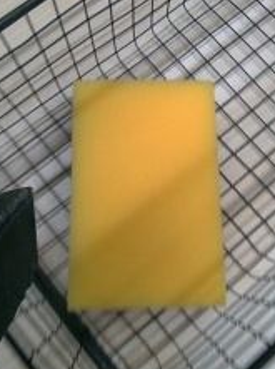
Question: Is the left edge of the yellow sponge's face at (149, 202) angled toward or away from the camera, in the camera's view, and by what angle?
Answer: Toward the camera by 3 deg.

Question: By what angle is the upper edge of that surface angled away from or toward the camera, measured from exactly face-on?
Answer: Away from the camera by 9 deg.

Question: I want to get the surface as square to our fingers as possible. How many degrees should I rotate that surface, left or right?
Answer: Turn it left by 2 deg.

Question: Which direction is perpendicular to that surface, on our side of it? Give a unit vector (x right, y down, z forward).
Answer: (0.02, -0.21, -0.98)

